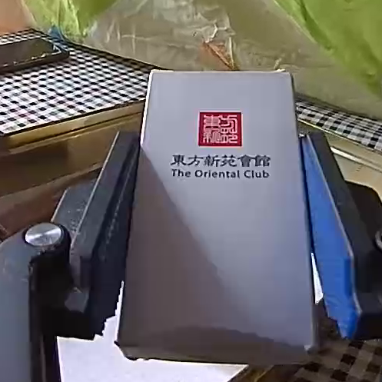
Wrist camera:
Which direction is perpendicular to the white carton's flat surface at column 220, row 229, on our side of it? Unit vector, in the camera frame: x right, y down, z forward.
[-0.06, -0.43, -0.90]
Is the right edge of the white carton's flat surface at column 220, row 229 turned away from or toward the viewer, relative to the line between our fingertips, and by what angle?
1 deg toward the viewer
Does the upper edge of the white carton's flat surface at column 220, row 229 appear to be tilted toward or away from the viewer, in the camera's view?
away from the viewer
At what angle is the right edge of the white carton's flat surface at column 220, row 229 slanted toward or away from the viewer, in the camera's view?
0 deg
